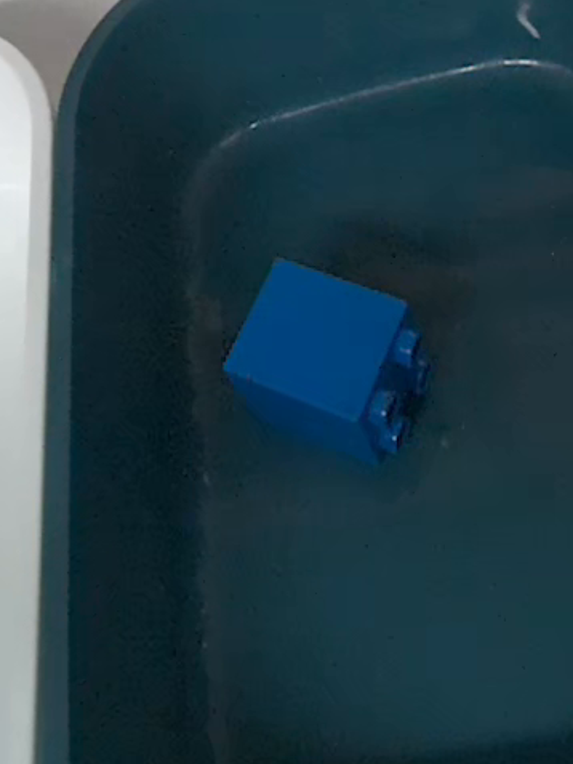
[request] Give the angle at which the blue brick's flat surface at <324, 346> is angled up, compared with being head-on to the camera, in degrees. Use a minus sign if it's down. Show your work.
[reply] Normal (right, down, forward): (-0.24, -0.37, -0.89)
Result: 24
